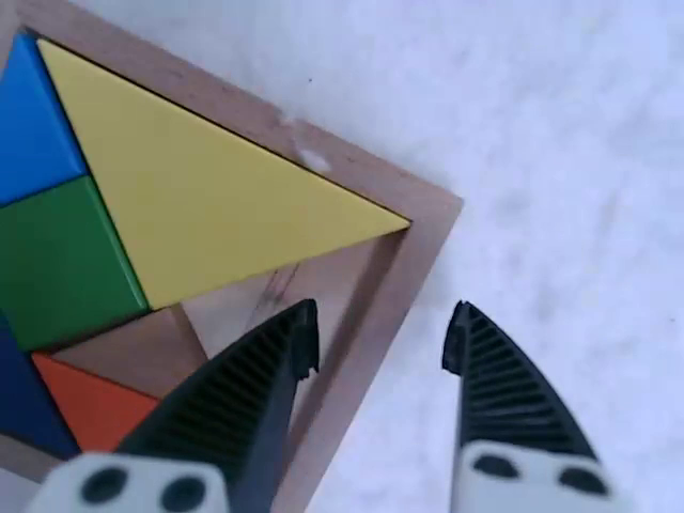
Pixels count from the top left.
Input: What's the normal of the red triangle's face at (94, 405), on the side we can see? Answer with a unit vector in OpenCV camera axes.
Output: [-0.01, 0.18, -0.98]
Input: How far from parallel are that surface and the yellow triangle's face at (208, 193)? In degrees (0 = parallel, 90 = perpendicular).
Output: 2 degrees
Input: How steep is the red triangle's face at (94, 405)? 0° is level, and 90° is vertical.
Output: 2 degrees
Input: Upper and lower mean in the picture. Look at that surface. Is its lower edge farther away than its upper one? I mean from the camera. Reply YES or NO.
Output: YES
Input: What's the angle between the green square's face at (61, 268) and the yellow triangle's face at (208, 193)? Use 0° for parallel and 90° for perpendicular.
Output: 1 degree
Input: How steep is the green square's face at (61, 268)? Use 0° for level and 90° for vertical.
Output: 1 degree
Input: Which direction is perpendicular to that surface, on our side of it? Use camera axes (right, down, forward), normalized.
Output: [-0.05, 0.16, -0.99]
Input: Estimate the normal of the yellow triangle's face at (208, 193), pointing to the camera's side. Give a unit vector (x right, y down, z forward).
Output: [-0.04, 0.16, -0.99]
